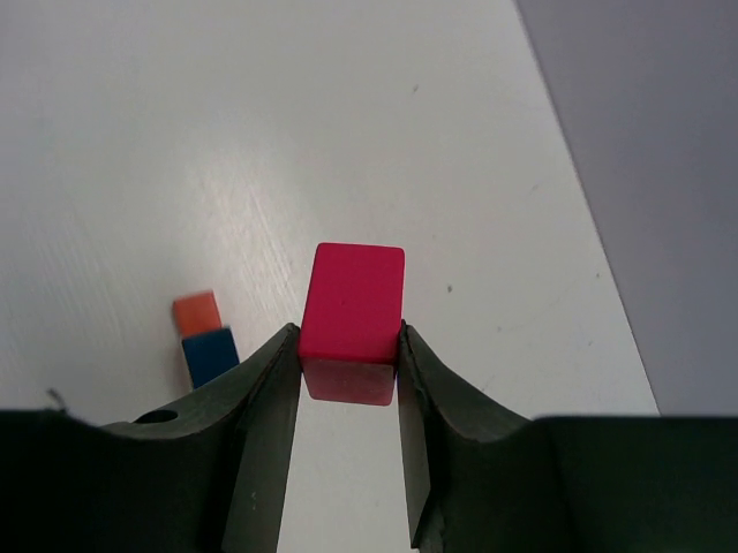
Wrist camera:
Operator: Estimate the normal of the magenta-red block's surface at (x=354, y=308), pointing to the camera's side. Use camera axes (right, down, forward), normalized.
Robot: [0.02, -0.49, -0.87]
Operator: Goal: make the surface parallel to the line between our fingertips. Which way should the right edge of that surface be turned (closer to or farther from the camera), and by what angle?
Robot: Turn it 1 deg closer to the camera.
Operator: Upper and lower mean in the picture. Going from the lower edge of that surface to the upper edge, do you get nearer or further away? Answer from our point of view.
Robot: Further away.
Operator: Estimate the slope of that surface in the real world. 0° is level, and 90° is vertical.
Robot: 32 deg.
